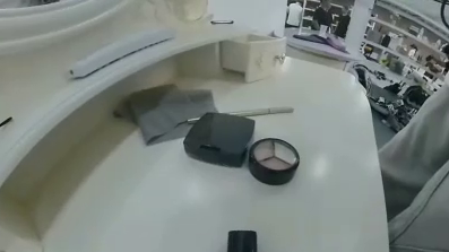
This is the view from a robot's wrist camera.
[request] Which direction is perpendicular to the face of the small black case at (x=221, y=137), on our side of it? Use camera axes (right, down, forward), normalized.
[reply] x=-0.01, y=-0.81, z=-0.59
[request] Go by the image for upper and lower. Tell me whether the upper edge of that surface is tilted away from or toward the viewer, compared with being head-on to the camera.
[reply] Away
